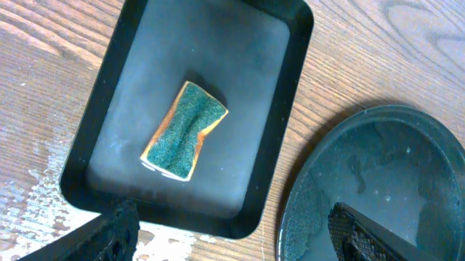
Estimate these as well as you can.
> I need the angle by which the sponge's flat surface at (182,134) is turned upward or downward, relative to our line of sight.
1 degree down
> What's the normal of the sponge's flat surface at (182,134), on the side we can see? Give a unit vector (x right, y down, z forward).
[0.25, 0.00, -0.97]
